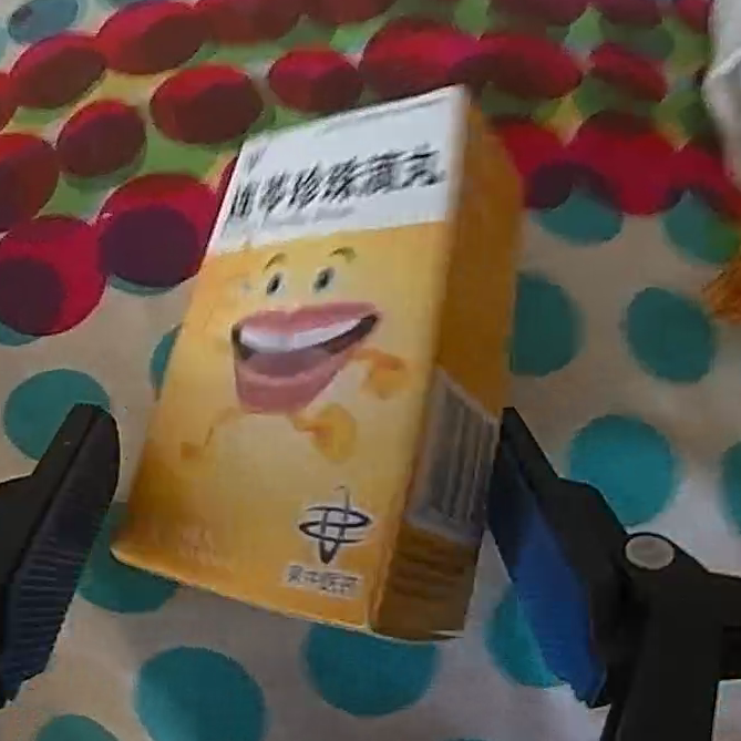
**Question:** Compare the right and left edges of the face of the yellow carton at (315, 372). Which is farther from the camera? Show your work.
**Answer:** Normal (right, down, forward): x=-0.45, y=-0.28, z=-0.85
Result: Left.

